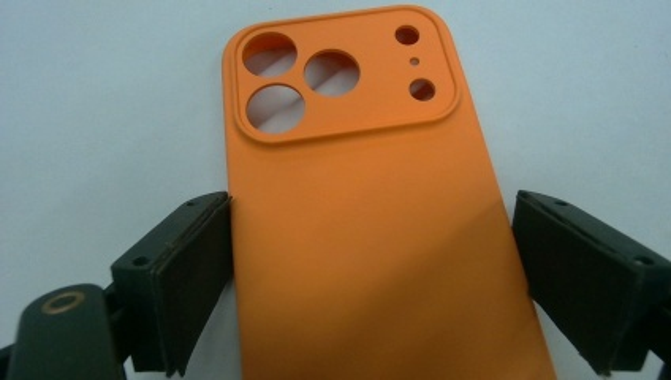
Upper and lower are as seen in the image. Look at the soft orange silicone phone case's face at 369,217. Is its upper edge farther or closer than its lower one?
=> farther
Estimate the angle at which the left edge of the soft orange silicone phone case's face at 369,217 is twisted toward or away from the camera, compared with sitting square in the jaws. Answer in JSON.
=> {"direction": "away", "degrees": 1}
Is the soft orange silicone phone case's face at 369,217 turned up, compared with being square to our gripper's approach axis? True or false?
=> true
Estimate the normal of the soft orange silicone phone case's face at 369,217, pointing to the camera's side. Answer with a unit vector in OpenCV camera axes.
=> x=-0.01, y=-0.25, z=-0.97
